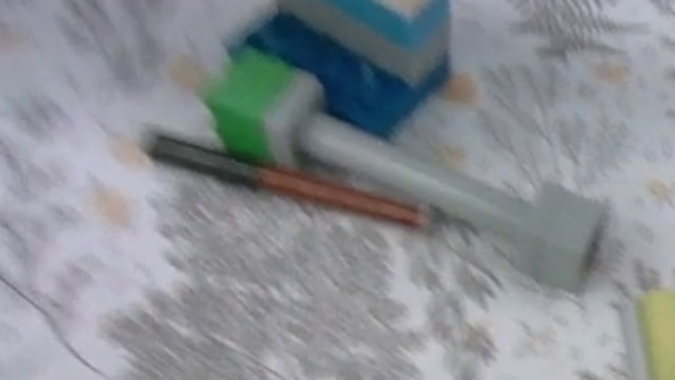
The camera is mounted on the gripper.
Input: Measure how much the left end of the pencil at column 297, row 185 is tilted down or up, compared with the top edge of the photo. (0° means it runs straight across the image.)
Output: 15 degrees up
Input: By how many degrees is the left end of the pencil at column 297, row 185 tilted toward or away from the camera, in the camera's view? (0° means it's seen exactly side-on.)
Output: 15 degrees away
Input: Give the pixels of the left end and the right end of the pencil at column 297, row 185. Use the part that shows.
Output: column 144, row 144 and column 427, row 220
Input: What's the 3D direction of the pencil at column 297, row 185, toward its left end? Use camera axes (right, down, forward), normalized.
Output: x=-0.95, y=-0.20, z=0.22
